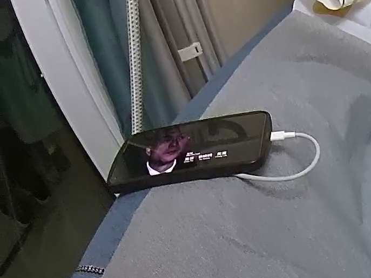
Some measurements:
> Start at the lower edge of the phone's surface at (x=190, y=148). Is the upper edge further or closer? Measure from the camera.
Further
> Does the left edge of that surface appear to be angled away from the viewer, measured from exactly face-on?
Yep
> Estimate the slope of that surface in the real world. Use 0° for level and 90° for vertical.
10 degrees
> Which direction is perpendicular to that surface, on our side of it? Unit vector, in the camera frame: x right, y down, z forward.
(-0.32, -0.76, -0.56)
